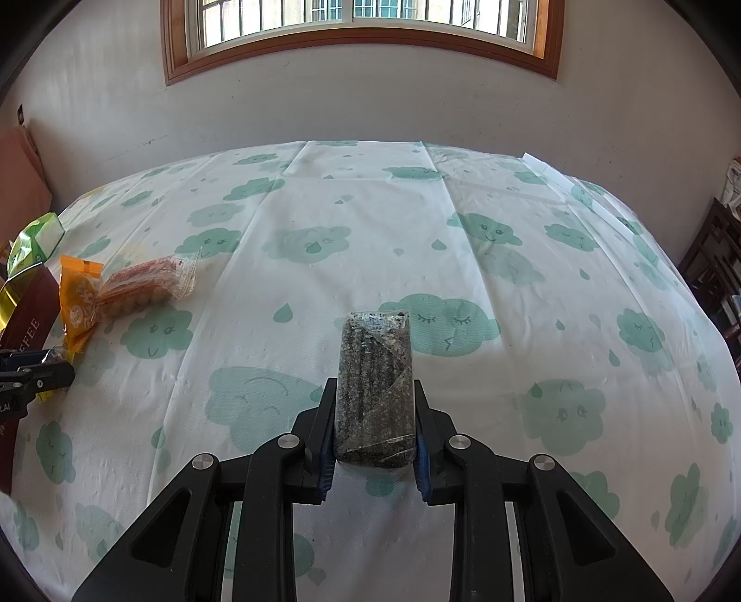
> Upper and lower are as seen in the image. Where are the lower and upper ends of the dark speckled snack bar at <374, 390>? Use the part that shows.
<374, 468> and <375, 311>
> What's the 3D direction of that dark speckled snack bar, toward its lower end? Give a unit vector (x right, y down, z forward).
[-0.02, 0.76, -0.65]
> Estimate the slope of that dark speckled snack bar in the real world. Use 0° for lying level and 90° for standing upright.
2 degrees.
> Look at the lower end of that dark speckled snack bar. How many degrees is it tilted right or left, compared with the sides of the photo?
0 degrees.
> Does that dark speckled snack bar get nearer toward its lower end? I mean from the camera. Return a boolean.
True
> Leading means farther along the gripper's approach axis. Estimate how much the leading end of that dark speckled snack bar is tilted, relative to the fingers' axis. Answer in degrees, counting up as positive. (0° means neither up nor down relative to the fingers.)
38
